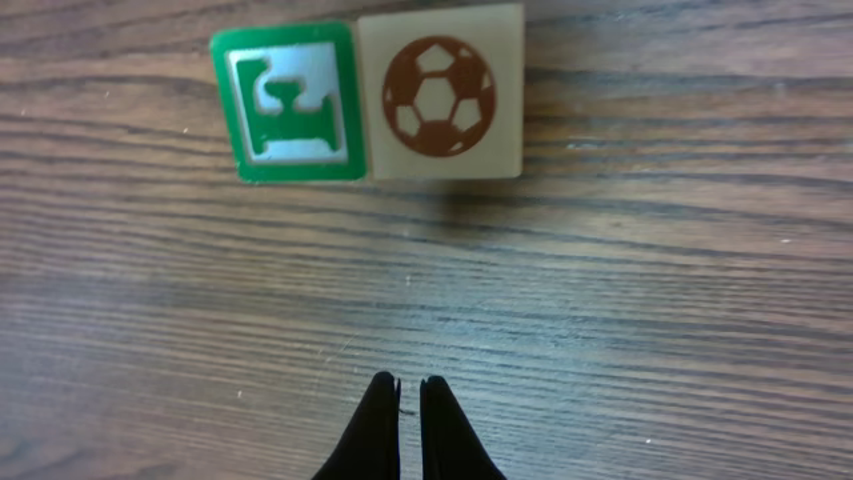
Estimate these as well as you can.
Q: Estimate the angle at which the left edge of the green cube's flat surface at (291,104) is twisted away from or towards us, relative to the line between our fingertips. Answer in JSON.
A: {"direction": "away", "degrees": 11}
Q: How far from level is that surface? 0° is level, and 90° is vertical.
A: 1°.
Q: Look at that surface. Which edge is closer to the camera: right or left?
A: The right edge.
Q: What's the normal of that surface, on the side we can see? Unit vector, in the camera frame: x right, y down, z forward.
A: [-0.19, 0.36, -0.91]
